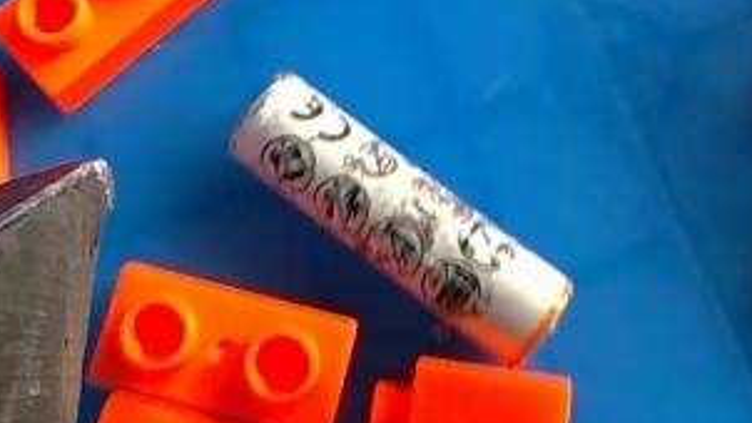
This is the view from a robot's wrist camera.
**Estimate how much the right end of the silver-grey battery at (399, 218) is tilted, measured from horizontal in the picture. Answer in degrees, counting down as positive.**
39

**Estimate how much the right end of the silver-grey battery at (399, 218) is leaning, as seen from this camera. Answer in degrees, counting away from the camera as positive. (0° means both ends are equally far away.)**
-6

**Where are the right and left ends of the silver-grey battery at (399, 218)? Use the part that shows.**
(548, 336) and (255, 102)

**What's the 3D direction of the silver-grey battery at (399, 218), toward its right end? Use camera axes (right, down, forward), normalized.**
[0.77, 0.62, -0.13]

